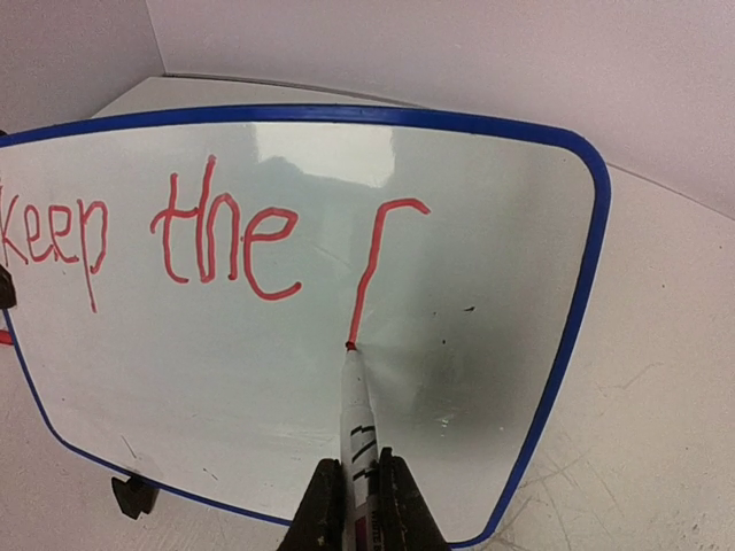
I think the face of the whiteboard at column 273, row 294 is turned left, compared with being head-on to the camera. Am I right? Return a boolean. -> true
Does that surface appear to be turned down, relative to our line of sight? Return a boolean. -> true
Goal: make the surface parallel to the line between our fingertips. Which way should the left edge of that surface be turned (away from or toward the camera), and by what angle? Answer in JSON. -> {"turn": "toward", "degrees": 9}
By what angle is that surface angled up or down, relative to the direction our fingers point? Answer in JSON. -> {"direction": "up", "degrees": 4}
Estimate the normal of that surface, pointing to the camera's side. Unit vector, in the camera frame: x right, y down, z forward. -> (-0.13, 0.37, -0.92)
